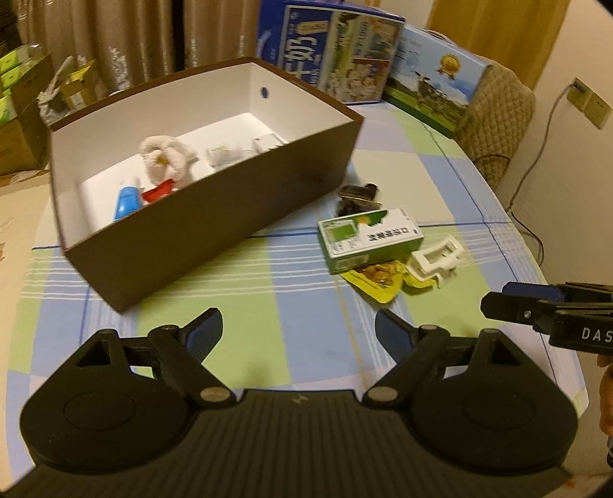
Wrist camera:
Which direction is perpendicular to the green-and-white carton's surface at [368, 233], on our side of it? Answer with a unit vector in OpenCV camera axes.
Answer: (-0.02, -0.61, -0.79)
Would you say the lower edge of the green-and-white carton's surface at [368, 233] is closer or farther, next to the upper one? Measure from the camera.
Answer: closer
